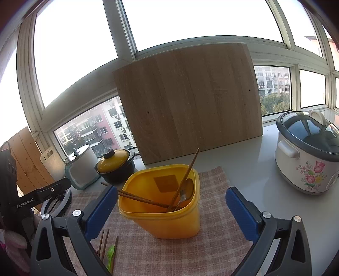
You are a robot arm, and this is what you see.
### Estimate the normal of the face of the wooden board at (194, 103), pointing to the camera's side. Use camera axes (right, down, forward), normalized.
[-0.03, 0.32, -0.95]

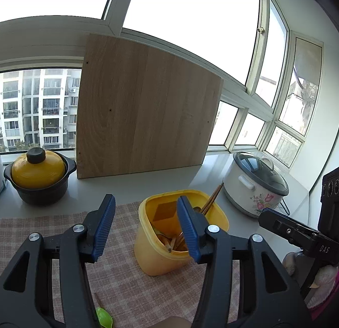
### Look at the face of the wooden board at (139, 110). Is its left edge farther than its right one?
no

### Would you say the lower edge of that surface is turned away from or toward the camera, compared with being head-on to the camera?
away

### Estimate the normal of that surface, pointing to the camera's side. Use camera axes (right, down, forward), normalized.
[0.59, 0.45, -0.67]

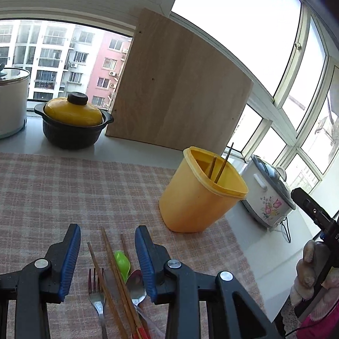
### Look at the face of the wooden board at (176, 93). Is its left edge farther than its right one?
no

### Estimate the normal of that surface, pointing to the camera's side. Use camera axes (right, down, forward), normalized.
[0.46, 0.58, -0.67]

